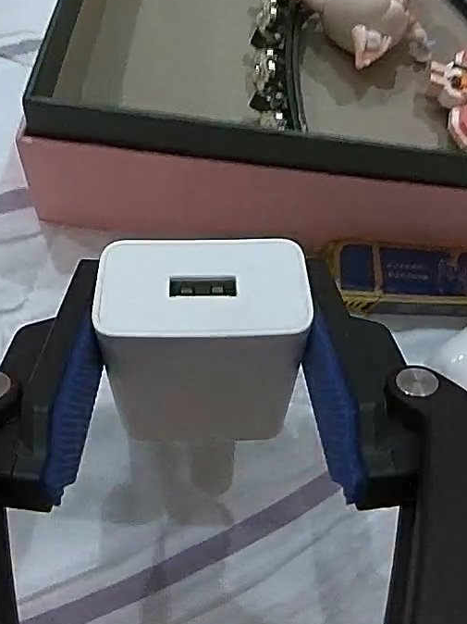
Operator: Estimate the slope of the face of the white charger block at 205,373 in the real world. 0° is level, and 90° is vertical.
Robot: 73 degrees.
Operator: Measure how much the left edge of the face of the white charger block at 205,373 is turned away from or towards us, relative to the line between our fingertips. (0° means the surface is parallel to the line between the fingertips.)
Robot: 0 degrees.
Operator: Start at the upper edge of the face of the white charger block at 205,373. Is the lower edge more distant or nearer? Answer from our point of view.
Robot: More distant.
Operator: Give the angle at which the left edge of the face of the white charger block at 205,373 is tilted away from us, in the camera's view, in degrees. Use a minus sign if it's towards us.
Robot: -3
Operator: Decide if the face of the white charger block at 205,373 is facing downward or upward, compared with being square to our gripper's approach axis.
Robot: Down.
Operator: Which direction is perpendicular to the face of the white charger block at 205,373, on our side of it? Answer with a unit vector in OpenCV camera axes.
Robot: (0.06, 0.81, -0.58)
